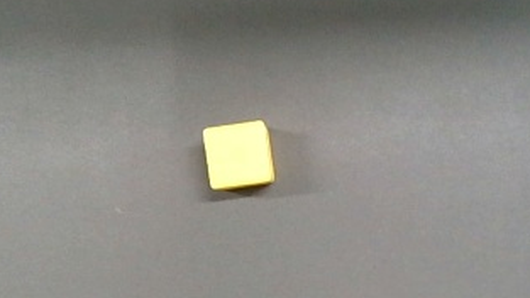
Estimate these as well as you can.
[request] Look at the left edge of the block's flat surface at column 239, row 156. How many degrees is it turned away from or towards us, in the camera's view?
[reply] 4 deg away.
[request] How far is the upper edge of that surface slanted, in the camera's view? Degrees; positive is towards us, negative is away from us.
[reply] -7
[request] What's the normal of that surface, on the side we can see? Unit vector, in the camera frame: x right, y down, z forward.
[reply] (-0.03, -0.14, -0.99)
